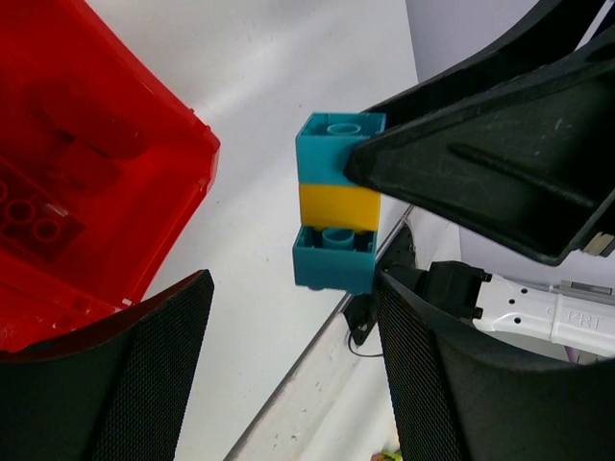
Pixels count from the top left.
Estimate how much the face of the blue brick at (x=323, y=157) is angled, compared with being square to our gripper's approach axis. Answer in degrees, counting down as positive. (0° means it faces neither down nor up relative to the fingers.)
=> -21
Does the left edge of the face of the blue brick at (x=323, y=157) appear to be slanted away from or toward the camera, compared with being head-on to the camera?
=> Away from the camera.
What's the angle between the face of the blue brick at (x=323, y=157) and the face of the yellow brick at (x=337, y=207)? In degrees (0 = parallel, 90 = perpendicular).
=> 1 degree.
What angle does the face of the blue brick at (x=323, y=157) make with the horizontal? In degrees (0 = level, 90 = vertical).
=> 63 degrees.
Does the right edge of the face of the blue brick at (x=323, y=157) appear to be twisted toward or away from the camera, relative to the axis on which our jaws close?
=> Toward the camera.
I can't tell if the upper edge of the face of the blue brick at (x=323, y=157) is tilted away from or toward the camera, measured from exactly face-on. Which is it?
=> Toward the camera.
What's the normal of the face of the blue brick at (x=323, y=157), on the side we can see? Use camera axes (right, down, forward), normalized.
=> x=-0.17, y=0.48, z=-0.86
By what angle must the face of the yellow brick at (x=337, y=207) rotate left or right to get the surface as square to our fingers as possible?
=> Turn it 11 degrees right.
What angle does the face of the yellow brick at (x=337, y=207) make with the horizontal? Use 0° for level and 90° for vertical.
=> 63 degrees.
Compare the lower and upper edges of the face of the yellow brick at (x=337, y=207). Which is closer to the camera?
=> The upper edge.
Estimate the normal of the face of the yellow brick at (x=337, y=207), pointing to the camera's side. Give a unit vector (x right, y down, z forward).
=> x=-0.18, y=0.47, z=-0.86
